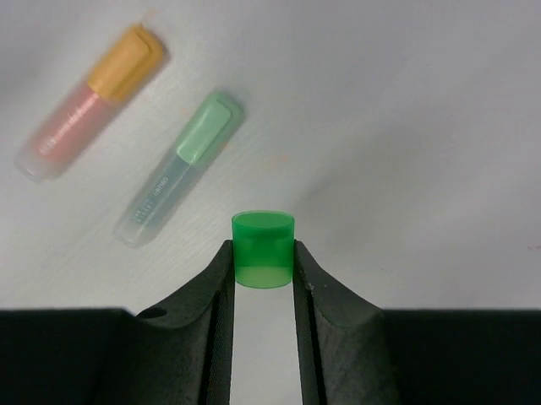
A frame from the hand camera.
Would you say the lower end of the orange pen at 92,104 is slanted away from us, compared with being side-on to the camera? yes
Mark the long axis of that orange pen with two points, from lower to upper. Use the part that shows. 27,177 and 153,35
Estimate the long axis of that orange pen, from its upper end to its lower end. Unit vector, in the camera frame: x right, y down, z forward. x=-0.75, y=0.63, z=0.23
